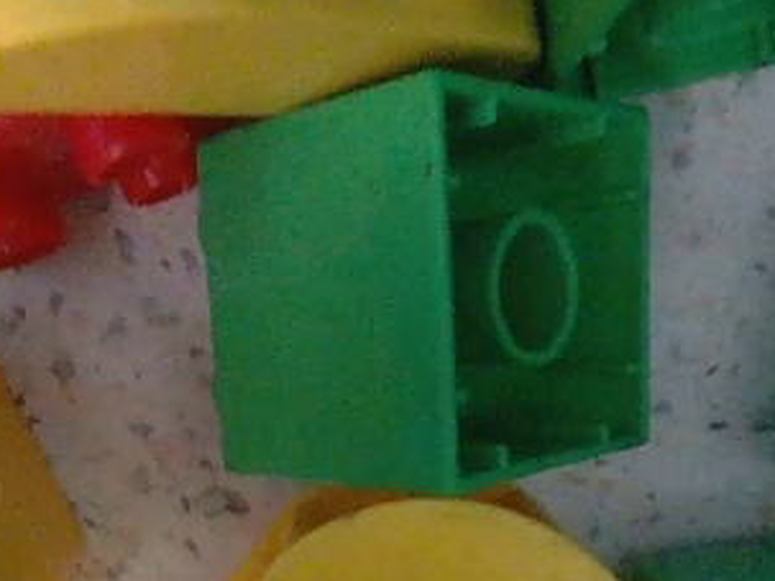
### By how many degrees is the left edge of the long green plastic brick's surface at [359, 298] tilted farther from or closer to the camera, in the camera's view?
43° farther.

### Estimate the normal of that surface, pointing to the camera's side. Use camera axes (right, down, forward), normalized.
[-0.67, 0.05, -0.74]

